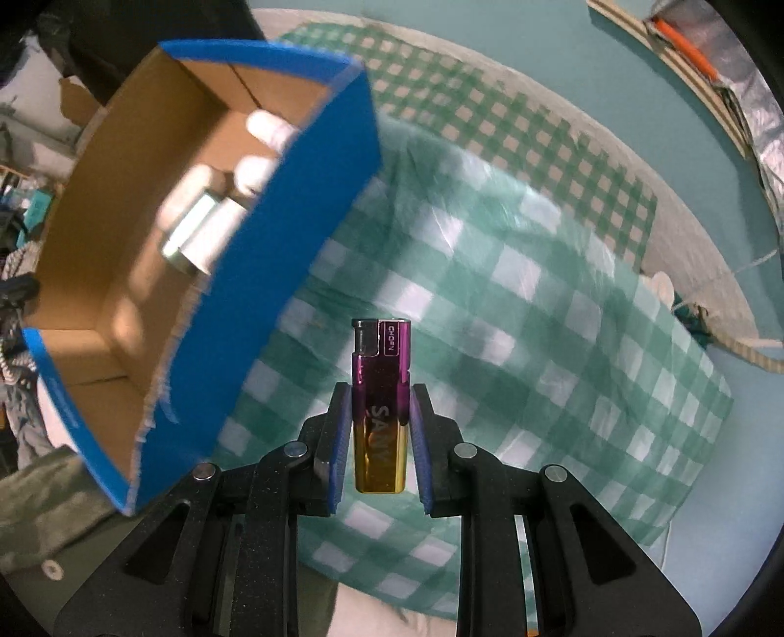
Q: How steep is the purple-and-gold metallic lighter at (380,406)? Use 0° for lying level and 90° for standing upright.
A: 0°
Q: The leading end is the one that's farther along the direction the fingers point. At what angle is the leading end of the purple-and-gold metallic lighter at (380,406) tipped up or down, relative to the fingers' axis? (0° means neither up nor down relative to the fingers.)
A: up by 74°
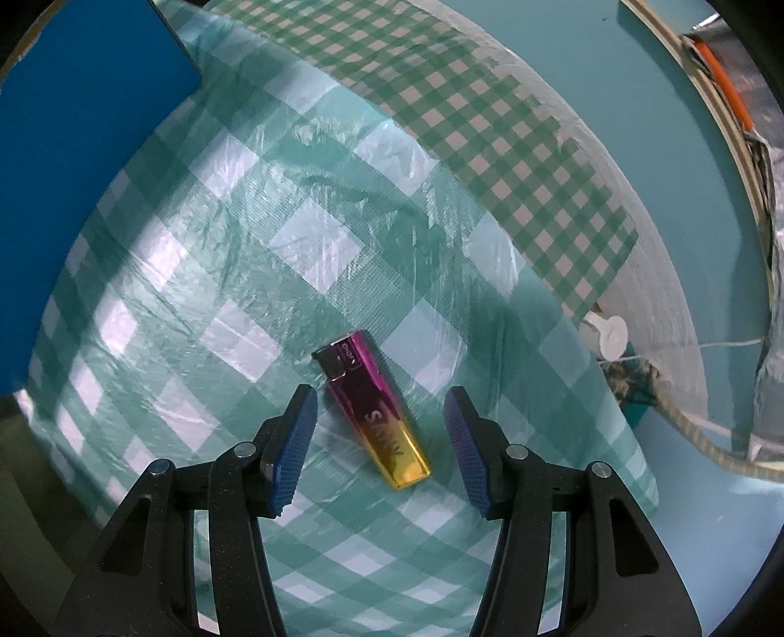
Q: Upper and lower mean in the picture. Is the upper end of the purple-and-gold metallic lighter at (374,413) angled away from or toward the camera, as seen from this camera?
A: toward the camera
